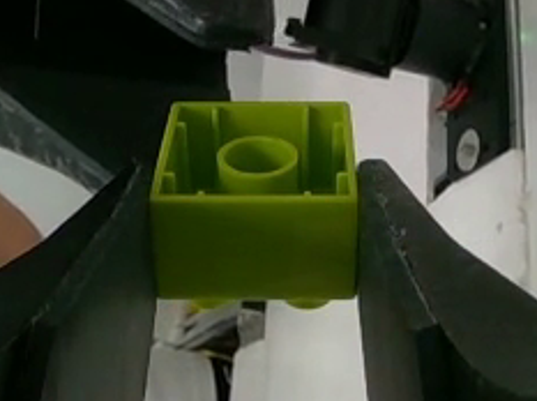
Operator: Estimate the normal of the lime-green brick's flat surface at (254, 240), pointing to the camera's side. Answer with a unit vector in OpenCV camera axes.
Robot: x=-0.02, y=0.46, z=-0.89
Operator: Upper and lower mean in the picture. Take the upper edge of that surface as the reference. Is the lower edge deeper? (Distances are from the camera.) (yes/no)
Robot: Yes.
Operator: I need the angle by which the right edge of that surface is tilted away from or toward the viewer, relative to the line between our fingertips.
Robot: 0°.
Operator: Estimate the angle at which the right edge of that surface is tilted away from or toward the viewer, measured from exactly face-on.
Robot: 2° toward.
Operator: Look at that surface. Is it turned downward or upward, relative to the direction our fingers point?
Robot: Up.
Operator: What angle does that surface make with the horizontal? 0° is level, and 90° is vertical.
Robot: 79°.
